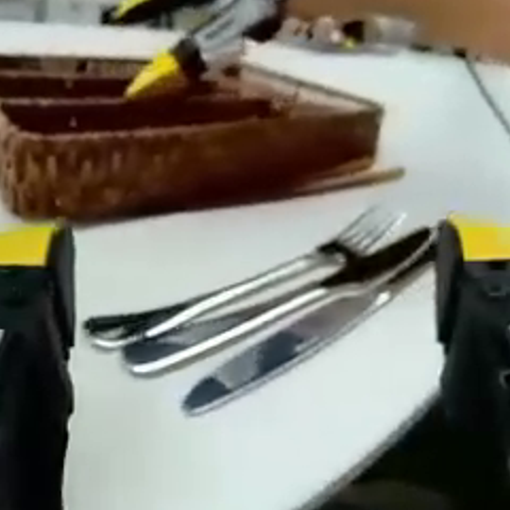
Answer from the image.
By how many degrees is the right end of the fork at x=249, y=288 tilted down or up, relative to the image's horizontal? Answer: 22° up.
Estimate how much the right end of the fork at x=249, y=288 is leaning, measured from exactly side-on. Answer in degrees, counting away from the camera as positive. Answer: 42
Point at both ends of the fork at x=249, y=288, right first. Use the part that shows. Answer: x=402, y=214 and x=89, y=340
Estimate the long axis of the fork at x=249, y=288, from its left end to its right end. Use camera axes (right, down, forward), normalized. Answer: (0.74, -0.28, 0.62)
